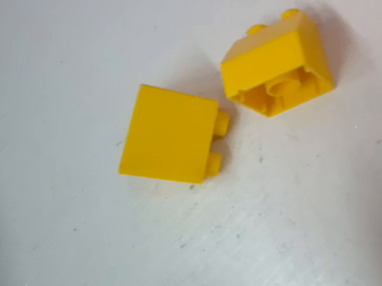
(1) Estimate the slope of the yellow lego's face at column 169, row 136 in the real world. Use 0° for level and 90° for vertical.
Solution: 43°
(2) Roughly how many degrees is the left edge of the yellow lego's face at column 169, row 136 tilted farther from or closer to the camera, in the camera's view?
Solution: closer by 2°
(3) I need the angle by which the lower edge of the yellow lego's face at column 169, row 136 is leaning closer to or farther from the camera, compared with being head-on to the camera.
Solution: closer by 1°
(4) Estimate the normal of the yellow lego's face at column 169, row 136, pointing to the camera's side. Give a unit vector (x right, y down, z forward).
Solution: (0.08, 0.00, -1.00)
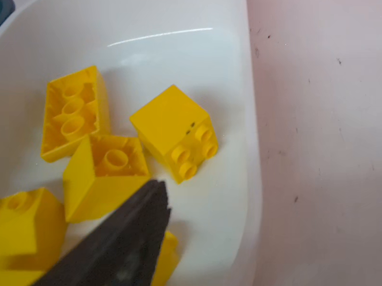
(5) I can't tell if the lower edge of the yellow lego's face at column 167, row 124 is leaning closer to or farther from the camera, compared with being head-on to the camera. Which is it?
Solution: closer
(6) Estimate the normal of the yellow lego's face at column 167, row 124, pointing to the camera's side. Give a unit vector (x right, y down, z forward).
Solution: (-0.22, -0.56, -0.80)
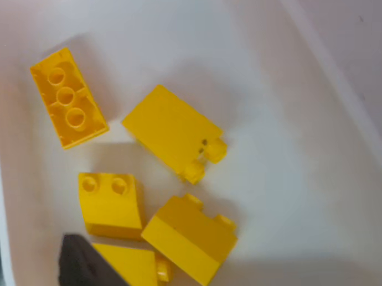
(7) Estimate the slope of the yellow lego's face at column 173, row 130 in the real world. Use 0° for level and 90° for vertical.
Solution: 3°
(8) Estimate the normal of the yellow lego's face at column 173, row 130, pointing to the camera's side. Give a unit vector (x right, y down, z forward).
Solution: (-0.02, -0.20, -0.98)
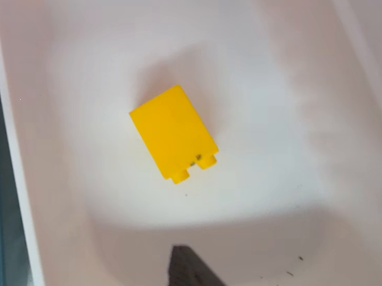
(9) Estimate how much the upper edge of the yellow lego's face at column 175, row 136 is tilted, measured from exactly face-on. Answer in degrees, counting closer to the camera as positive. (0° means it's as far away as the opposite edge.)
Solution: 2
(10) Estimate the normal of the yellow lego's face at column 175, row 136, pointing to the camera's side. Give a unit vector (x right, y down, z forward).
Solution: (0.04, 0.05, -1.00)
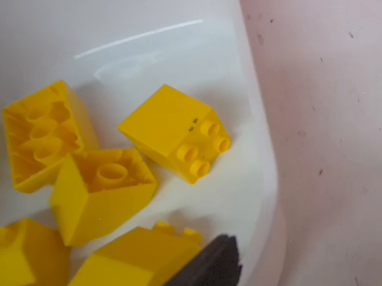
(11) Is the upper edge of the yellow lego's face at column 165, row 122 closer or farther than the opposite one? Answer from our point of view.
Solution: farther
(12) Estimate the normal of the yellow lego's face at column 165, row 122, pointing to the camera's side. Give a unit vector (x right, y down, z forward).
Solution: (-0.38, -0.52, -0.76)
